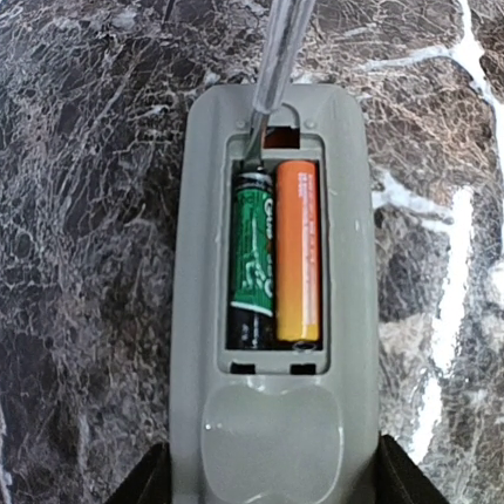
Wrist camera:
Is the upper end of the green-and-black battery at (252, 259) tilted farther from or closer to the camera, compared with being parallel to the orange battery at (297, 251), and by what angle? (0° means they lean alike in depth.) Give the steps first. Ends: upper (252, 169); lower (251, 349)
Axis, lower to upper (right, down, forward): [0.01, -0.97, 0.26]
Other ends: upper (295, 161); lower (298, 342)
Other axis, lower to upper: [0.02, -0.97, 0.26]
Result: 0 degrees
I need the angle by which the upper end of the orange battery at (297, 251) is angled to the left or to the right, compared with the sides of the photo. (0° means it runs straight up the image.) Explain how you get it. Ends: upper (295, 161); lower (298, 342)
Result: 1 degree to the left
